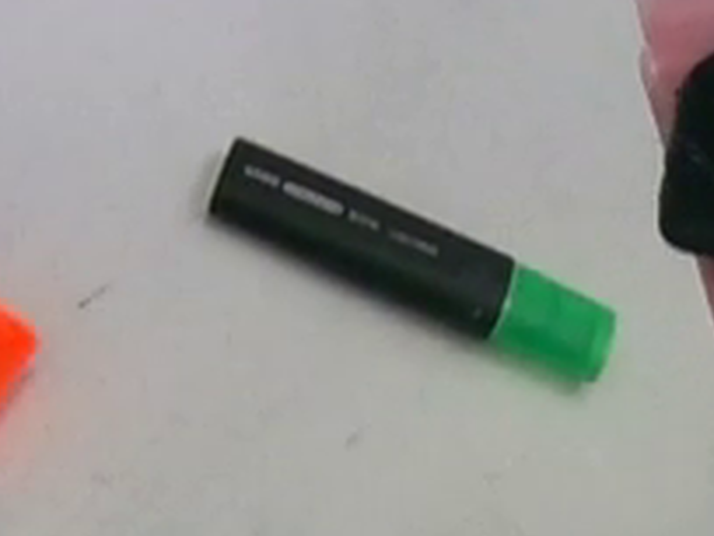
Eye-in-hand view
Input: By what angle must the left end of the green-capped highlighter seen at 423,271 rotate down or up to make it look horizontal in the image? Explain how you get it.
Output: Ends: left 215,176; right 609,356
Result: turn it 25° down
